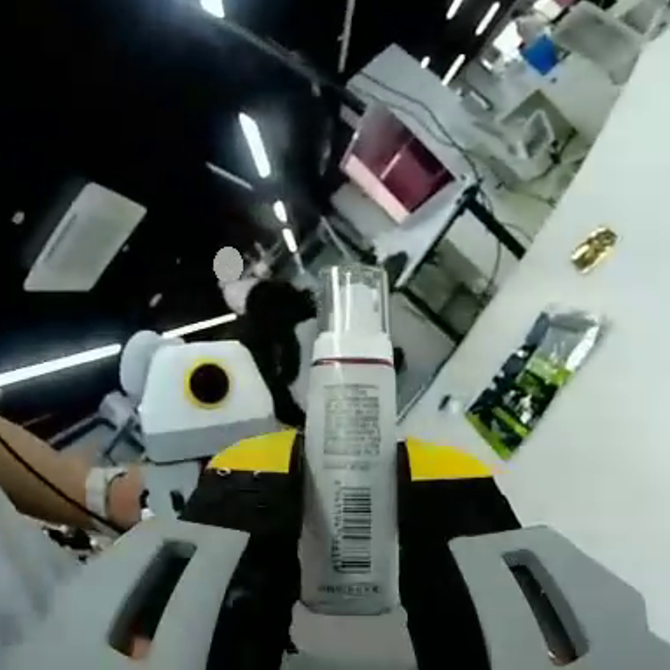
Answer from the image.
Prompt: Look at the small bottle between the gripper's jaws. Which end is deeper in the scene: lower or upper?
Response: Upper.

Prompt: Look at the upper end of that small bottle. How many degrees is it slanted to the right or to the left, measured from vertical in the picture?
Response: 0°.

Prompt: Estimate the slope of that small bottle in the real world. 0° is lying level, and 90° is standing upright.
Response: 30°.

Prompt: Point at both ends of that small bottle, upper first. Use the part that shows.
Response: (x=351, y=266) and (x=352, y=615)

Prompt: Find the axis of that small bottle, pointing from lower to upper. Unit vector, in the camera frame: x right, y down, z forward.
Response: x=0.02, y=-0.88, z=0.48

